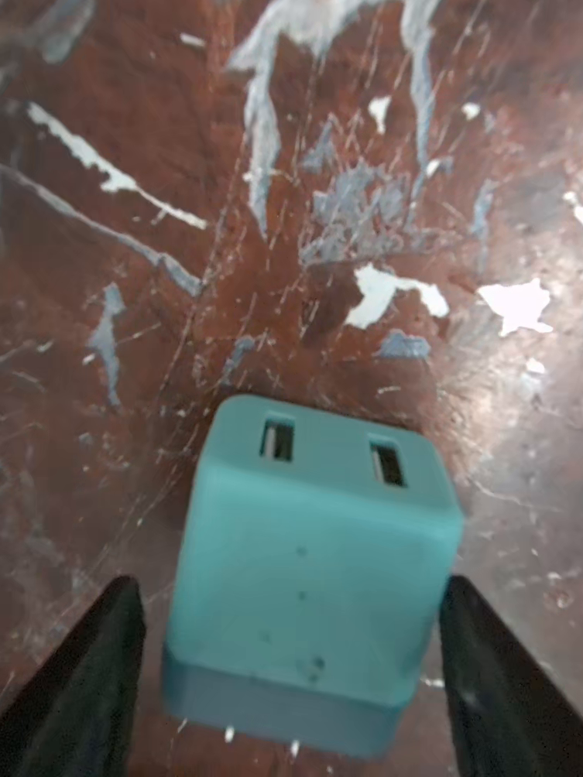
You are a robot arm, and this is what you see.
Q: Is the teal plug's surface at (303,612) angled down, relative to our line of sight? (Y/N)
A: Y
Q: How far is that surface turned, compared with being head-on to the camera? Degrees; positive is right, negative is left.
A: 1
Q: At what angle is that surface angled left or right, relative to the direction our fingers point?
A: 1 degree left.
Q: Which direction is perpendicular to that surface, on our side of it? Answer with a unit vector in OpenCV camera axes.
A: x=-0.01, y=0.36, z=-0.93
